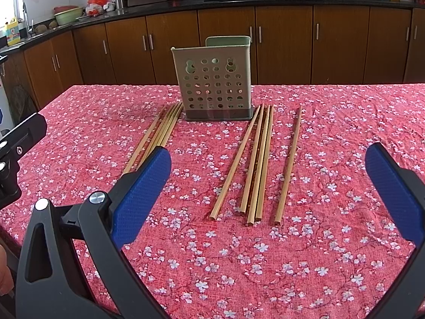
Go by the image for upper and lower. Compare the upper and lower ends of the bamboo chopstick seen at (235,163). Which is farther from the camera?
The upper end

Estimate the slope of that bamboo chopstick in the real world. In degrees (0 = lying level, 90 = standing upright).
0°

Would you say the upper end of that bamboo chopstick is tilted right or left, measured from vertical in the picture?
Right

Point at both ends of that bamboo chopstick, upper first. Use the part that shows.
(258,105) and (212,219)

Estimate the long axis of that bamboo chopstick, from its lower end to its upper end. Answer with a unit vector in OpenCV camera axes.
x=0.35, y=-0.66, z=0.67

